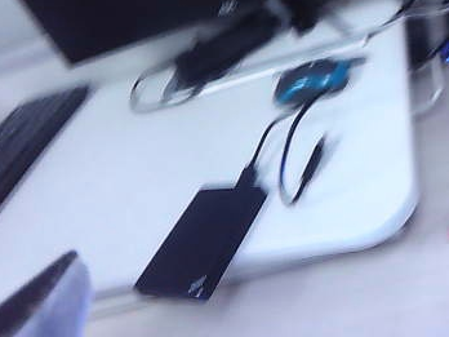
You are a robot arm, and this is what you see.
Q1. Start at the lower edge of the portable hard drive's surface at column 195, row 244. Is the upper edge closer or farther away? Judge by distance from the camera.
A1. farther away

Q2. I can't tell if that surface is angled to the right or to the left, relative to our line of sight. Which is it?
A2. left

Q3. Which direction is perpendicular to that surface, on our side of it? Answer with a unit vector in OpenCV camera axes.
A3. x=-0.47, y=-0.72, z=-0.51

